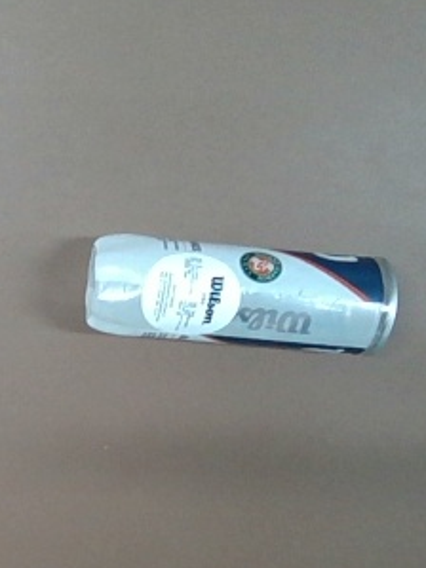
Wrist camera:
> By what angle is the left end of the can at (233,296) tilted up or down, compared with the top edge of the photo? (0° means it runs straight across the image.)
Up by 6 deg.
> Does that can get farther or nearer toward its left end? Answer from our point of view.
Nearer.
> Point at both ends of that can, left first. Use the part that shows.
(87,282) and (396,313)
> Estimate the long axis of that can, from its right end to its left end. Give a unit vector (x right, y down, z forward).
(-0.96, -0.11, -0.24)
